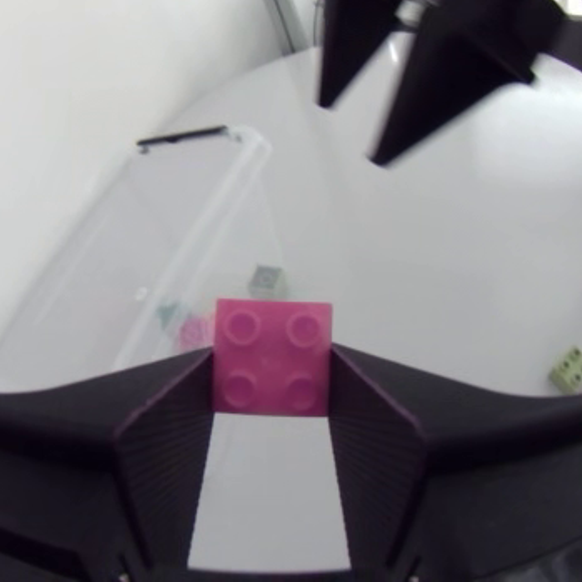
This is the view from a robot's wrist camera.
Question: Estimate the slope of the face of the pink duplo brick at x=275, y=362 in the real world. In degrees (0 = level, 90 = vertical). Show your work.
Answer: Normal (right, down, forward): x=0.03, y=-0.11, z=-0.99
Up: x=-0.28, y=-0.56, z=-0.78
Result: 34°.

